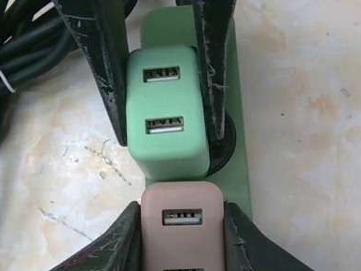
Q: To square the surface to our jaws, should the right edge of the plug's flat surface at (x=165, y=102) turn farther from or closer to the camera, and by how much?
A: turn it 2° farther from the camera
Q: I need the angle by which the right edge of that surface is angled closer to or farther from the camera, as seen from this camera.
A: 6° closer
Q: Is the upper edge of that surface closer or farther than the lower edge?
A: farther
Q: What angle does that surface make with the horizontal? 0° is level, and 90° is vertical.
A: 3°
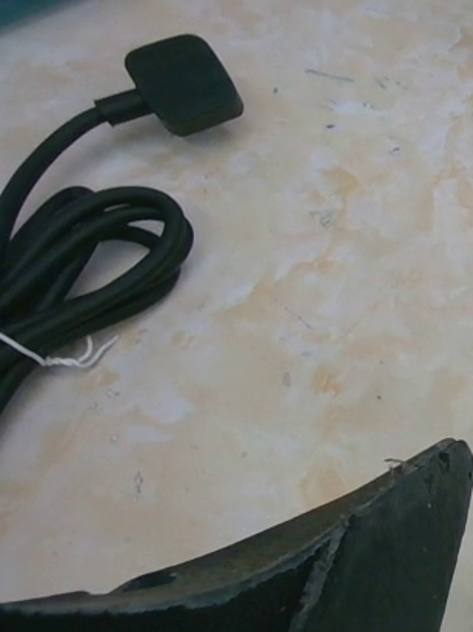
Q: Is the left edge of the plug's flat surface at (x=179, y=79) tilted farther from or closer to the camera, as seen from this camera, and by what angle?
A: 10° farther
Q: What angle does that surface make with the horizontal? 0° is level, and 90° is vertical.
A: 25°
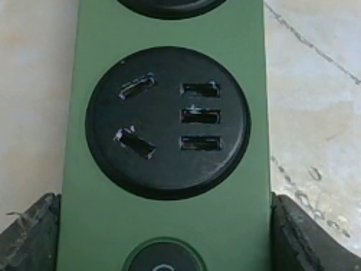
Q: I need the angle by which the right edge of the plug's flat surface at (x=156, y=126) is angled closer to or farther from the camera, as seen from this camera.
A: 0°
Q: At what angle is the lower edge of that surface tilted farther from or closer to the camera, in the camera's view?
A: 23° closer
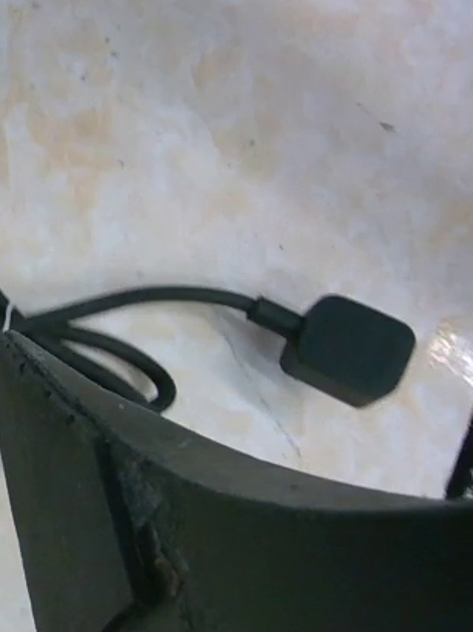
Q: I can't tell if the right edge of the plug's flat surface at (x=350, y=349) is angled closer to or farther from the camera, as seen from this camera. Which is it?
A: farther
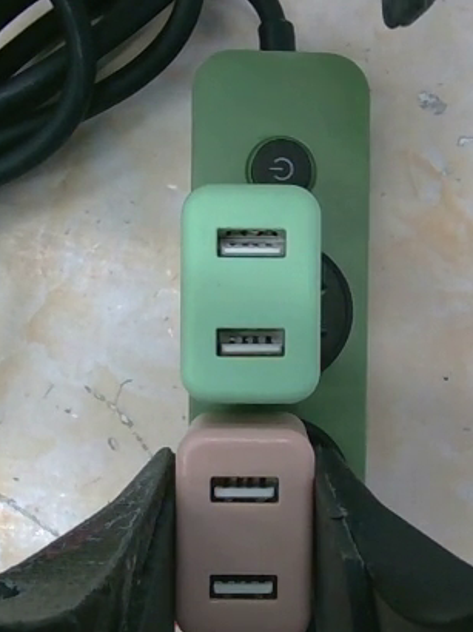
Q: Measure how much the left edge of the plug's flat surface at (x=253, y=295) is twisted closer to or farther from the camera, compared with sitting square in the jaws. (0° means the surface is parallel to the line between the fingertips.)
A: 2° closer
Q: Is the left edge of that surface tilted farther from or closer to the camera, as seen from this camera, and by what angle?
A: 1° closer
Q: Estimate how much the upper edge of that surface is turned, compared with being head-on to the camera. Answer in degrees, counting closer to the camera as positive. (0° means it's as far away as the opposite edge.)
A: -5
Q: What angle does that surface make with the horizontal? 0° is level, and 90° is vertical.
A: 1°
